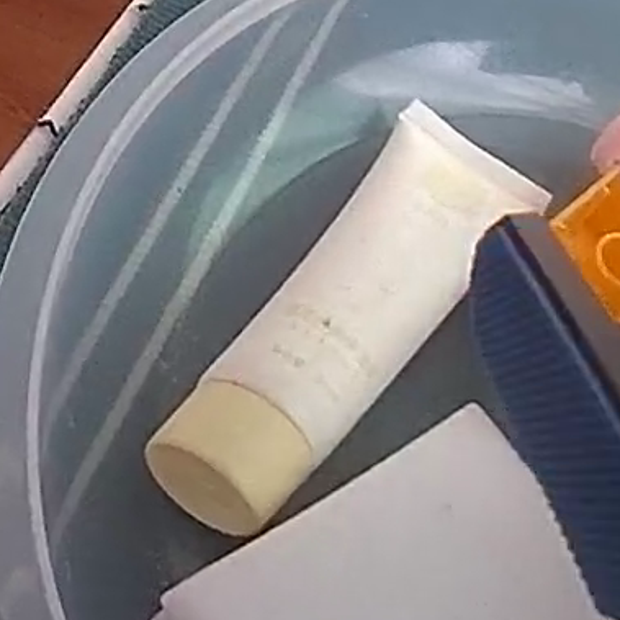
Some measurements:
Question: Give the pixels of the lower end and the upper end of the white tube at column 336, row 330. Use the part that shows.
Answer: column 192, row 515 and column 469, row 135

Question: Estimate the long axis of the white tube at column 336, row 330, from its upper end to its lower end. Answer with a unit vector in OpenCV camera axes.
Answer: (-0.49, 0.65, -0.59)

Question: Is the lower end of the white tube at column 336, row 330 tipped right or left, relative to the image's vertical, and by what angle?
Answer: left by 36 degrees

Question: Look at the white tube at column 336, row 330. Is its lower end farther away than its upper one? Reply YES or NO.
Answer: NO

